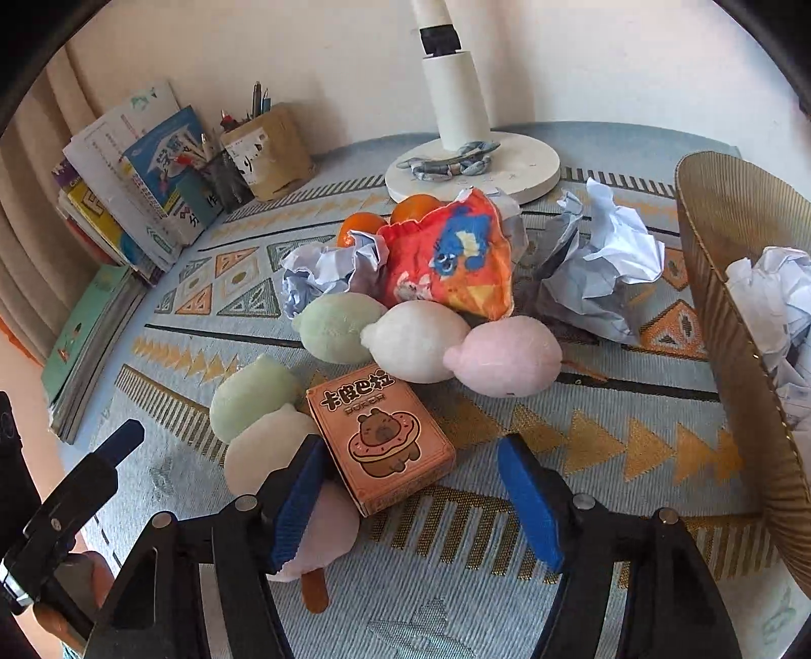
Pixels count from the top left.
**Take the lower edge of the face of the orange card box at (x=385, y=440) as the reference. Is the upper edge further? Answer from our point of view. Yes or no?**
yes

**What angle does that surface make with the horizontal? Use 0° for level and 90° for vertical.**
15 deg

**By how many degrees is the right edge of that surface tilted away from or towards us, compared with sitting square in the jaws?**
towards by 2 deg

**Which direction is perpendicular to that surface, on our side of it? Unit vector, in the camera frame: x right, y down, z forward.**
(-0.03, -0.68, -0.73)

